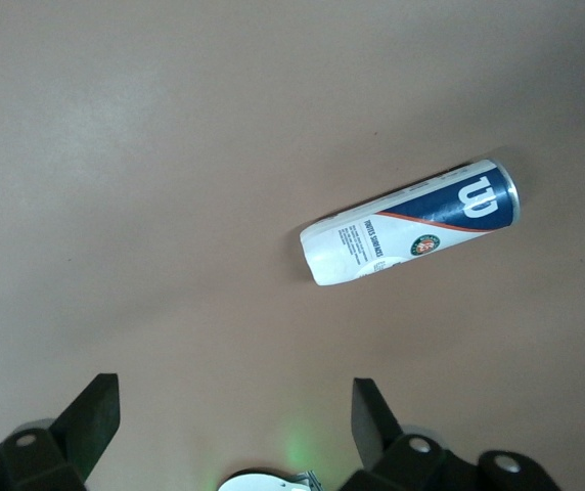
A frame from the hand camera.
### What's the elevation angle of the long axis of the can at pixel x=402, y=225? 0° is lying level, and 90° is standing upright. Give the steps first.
Ends: left x=307, y=261; right x=513, y=183
Axis, right to left (right, down, forward): (-0.93, 0.36, 0.11)
Up: (0.03, 0.40, -0.92)
Result: 1 degree.

